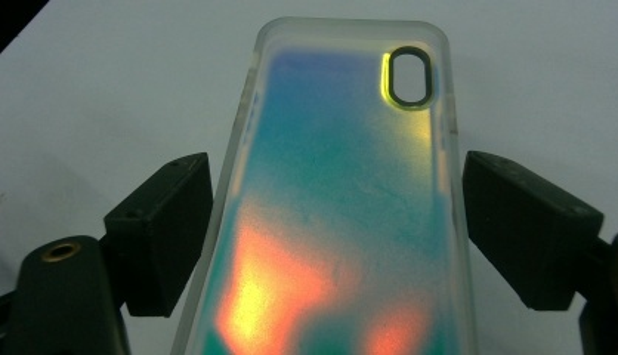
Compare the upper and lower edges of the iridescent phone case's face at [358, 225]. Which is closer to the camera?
The lower edge.
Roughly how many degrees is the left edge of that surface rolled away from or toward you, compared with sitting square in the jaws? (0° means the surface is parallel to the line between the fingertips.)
Away from me by 6 degrees.
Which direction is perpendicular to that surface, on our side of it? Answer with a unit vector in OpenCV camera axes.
(-0.11, -0.48, -0.87)
